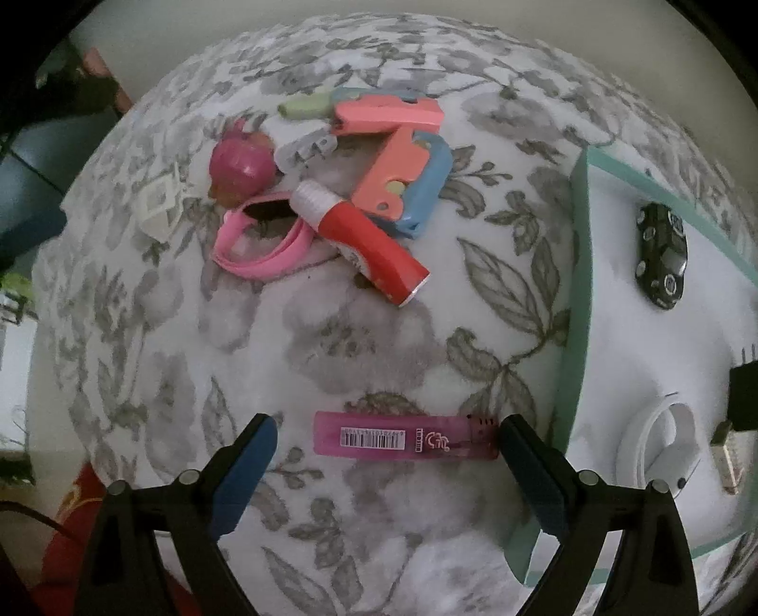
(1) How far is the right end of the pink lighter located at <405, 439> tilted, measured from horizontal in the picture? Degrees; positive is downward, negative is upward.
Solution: 1
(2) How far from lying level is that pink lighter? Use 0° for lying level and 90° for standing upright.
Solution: 0°
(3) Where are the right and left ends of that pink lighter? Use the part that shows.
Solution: <498, 437> and <313, 433>
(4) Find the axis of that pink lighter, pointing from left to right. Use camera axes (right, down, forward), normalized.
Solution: x=0.99, y=0.00, z=-0.12
